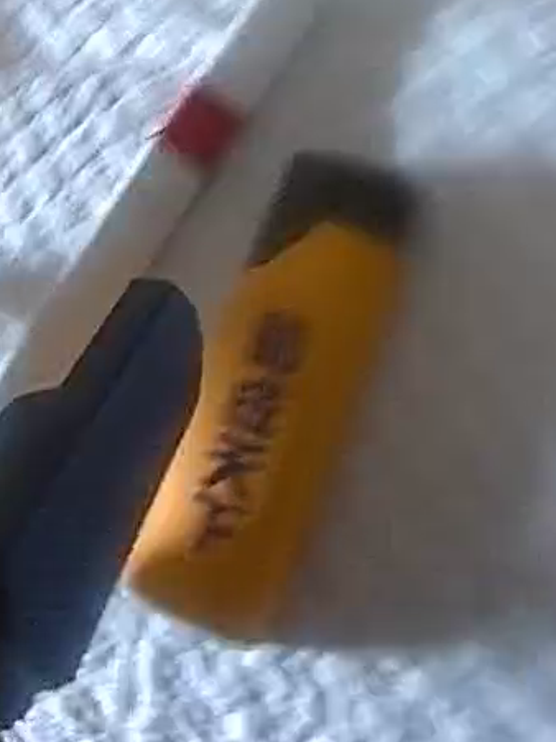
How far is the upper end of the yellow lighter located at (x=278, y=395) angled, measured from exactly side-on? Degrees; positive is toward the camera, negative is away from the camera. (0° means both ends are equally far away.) -6
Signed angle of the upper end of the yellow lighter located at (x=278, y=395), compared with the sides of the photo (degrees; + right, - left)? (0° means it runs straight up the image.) 19
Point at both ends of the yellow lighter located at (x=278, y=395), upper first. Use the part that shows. (x=363, y=160) and (x=198, y=629)
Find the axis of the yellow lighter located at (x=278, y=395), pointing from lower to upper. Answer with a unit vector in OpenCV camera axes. [0.34, -0.93, 0.13]
